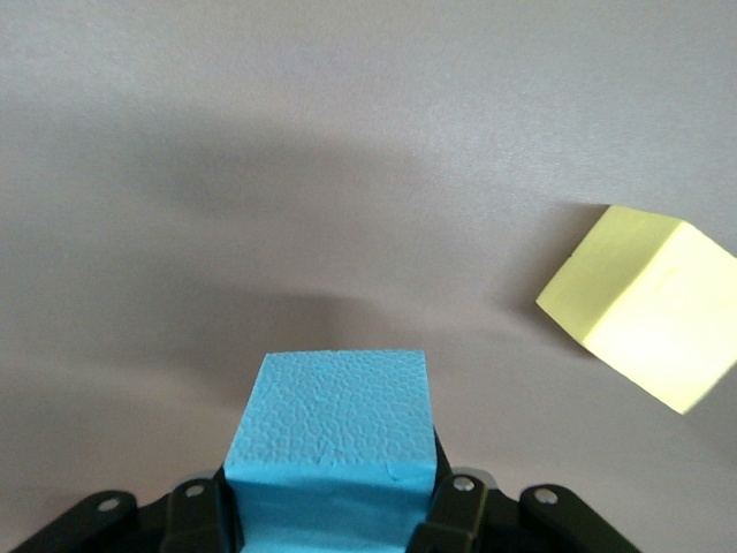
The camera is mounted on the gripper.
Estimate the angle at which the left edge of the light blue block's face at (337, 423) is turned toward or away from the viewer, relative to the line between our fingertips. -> Away from the viewer by 1°
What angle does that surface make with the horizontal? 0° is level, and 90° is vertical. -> 83°
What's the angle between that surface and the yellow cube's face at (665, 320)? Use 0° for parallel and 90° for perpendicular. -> 83°
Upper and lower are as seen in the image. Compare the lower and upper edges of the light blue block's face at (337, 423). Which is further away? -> The upper edge
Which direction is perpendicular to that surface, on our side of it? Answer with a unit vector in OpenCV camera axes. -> [-0.02, -0.93, -0.37]
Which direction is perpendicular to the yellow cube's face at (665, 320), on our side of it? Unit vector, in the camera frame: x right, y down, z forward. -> [-0.07, 0.25, -0.96]
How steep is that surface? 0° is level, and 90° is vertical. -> 2°
